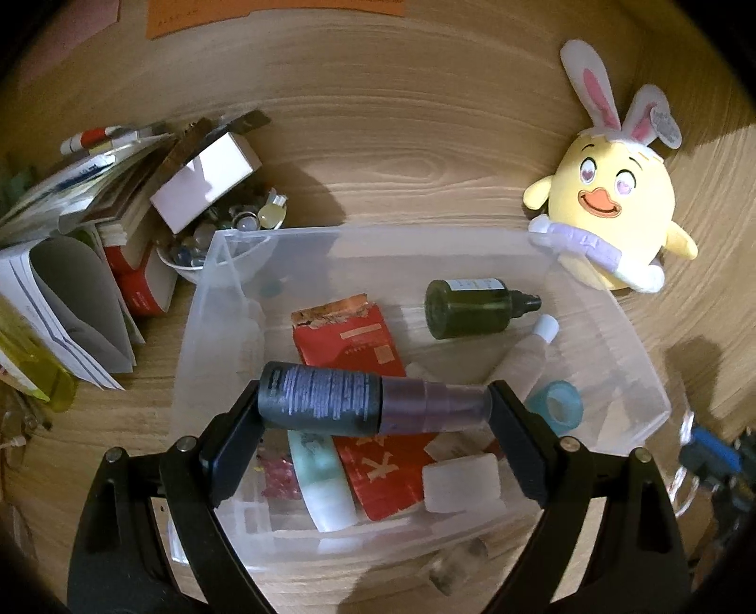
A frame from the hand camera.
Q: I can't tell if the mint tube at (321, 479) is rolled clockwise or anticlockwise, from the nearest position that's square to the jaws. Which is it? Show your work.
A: Ends: upper (304, 427); lower (341, 529)
Axis, lower to upper (right, down, forward): [-0.35, -0.81, 0.47]
Fingers: [-0.01, -0.27, 0.96]
Result: anticlockwise
